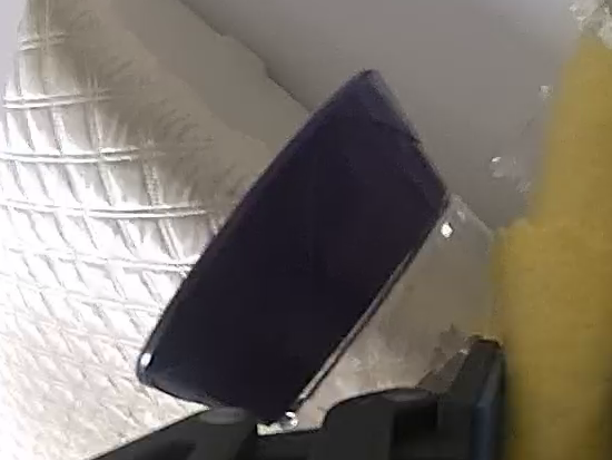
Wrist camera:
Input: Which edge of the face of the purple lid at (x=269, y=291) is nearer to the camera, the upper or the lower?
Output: the upper edge
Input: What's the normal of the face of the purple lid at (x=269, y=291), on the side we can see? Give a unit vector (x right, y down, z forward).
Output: [0.12, 0.30, -0.94]
